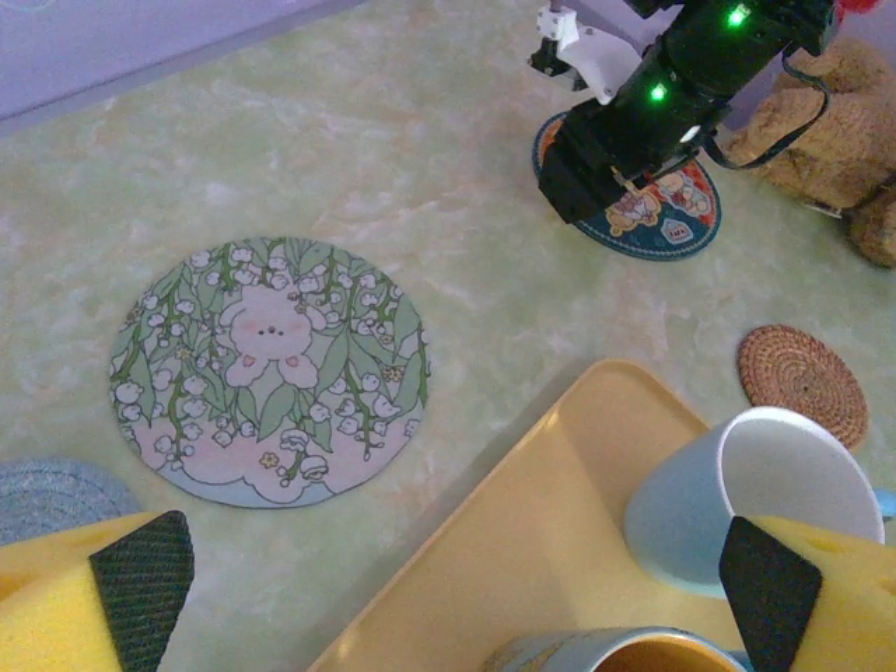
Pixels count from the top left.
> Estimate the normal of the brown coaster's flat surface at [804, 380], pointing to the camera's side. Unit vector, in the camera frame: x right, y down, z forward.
[0.24, -0.49, -0.84]
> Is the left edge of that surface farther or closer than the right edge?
closer
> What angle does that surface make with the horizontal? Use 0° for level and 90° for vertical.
0 deg
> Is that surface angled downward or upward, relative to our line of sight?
up
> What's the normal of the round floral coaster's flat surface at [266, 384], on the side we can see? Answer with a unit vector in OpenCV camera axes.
[0.24, -0.49, -0.84]
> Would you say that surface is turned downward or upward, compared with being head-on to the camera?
up
